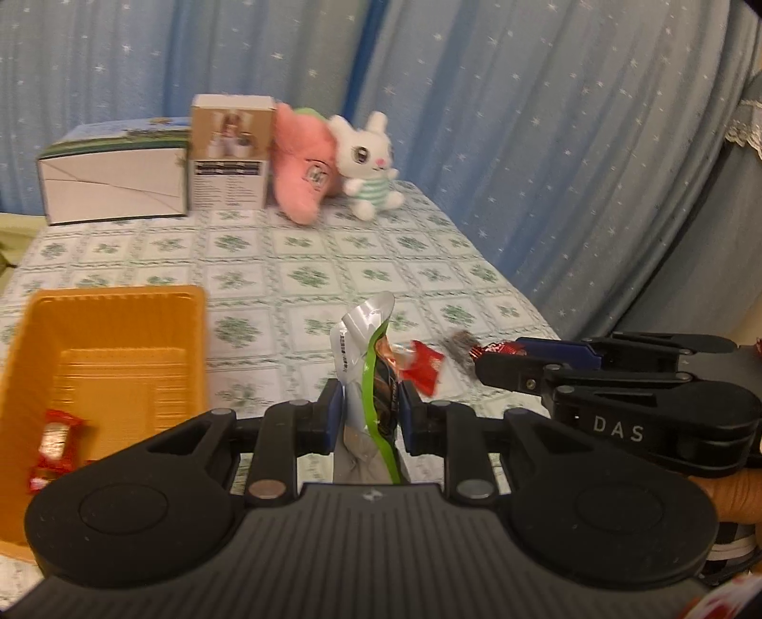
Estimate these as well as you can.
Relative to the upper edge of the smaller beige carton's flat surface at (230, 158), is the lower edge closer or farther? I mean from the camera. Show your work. Normal (right, down, forward): x=0.36, y=0.67, z=-0.65
Result: farther
